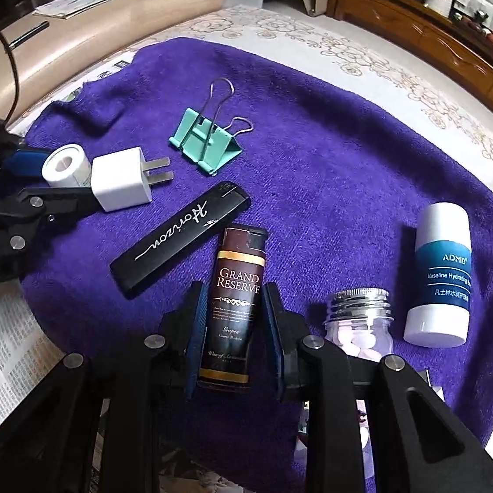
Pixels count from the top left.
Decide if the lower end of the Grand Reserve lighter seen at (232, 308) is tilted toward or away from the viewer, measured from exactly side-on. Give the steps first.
Ends: lower (219, 390); upper (244, 225)
Axis, upper to lower (right, down, forward): (-0.12, 0.90, -0.42)
Result: toward
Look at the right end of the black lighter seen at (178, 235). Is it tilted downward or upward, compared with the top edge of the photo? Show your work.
Ends: right (242, 187); left (116, 284)
Result: up
